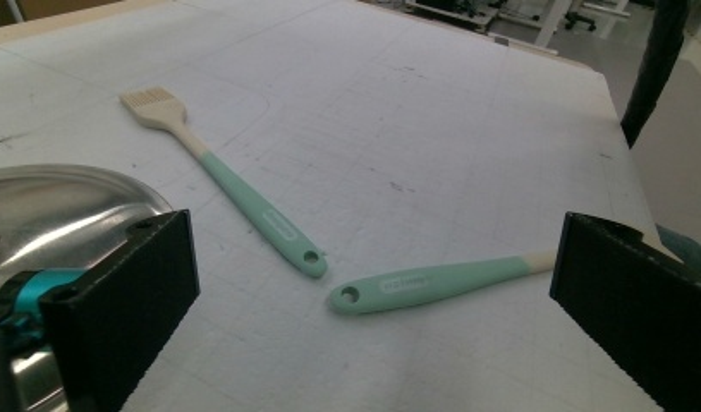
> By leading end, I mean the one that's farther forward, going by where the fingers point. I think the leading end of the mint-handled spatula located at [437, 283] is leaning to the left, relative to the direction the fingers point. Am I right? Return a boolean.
false
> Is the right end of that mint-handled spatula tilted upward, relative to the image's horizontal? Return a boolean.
true
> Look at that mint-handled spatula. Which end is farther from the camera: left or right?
right
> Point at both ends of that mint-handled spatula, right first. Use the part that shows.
[558, 258] and [329, 304]
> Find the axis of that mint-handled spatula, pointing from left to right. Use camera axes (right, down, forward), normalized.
x=0.92, y=-0.09, z=0.38
